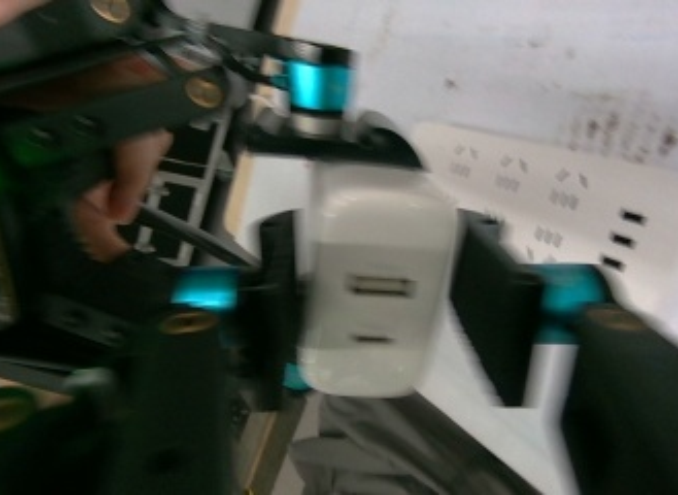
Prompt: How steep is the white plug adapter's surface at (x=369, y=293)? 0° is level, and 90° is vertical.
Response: 60 degrees

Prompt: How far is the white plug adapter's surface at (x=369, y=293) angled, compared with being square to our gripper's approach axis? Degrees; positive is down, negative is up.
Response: 2

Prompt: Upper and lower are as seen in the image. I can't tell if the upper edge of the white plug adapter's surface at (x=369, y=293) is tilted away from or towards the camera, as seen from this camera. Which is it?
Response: towards

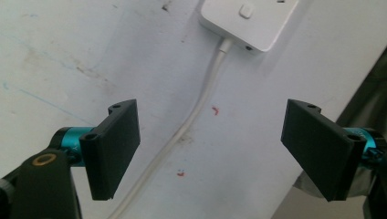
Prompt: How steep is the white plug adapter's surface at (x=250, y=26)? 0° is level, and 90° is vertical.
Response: 1 degree

